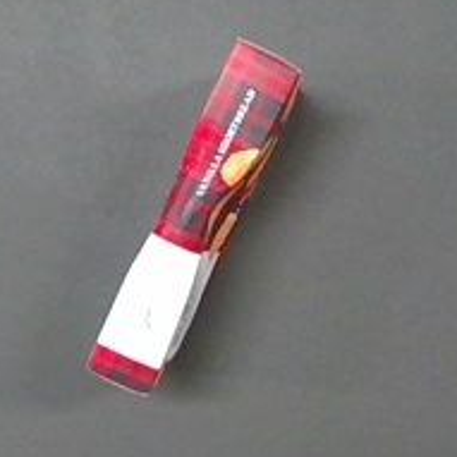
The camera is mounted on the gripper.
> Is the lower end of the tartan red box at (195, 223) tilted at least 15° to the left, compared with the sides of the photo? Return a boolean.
true
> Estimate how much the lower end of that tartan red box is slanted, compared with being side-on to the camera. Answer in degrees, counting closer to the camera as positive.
-6
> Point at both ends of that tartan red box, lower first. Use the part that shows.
(118, 384) and (274, 55)
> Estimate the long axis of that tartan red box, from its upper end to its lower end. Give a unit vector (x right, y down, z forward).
(-0.44, 0.89, 0.10)
